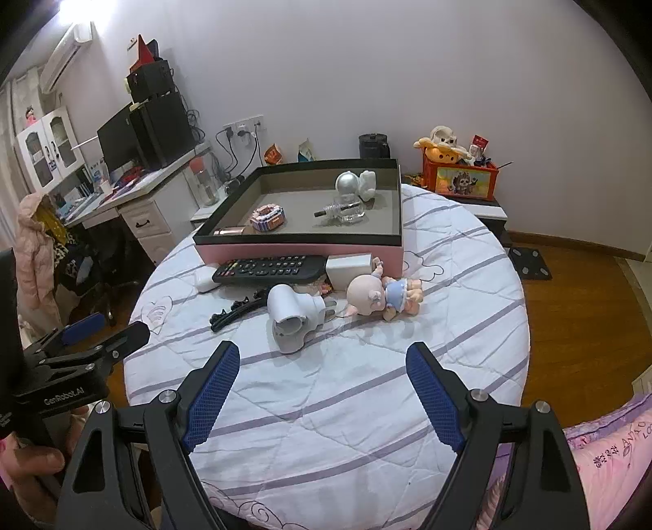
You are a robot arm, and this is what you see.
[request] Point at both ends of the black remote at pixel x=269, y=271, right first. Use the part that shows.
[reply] x=327, y=269 and x=211, y=274
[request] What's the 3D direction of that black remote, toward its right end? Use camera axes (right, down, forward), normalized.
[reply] x=0.95, y=-0.04, z=-0.31
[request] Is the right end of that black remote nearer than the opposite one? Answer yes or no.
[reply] Yes.
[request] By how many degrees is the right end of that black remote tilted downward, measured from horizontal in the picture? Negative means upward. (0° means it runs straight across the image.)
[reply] -3
